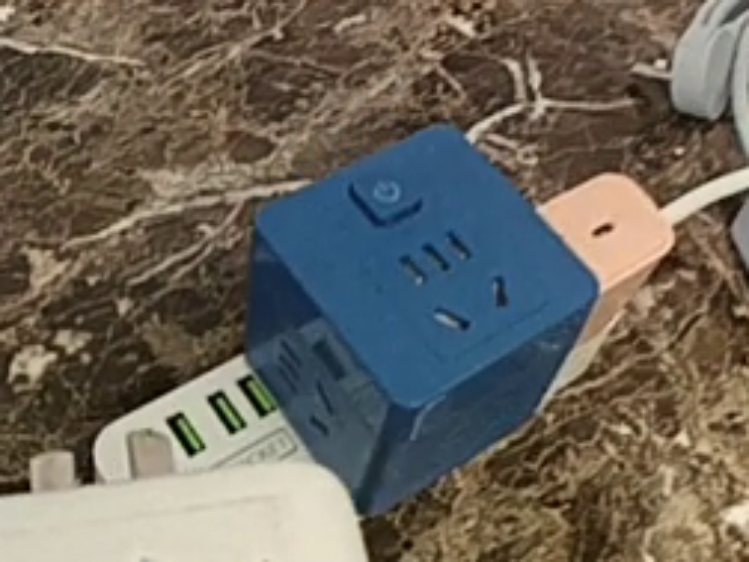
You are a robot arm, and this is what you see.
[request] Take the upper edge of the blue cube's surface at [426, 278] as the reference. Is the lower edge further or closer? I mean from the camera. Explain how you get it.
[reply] Normal (right, down, forward): x=0.13, y=-0.56, z=-0.81
Result: Closer
